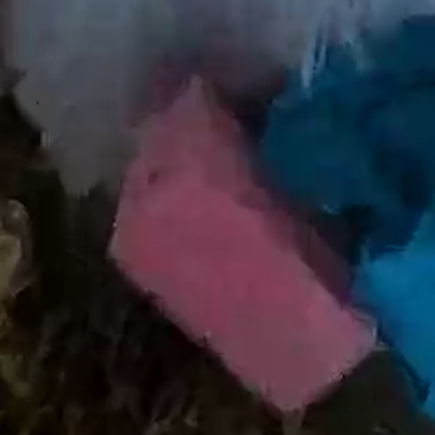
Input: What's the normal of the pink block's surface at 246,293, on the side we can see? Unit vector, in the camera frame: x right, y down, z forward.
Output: [-0.50, 0.28, -0.82]
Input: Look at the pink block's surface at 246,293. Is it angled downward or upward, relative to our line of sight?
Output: down
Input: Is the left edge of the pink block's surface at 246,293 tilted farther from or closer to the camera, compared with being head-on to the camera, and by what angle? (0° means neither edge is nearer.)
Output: farther by 30 degrees
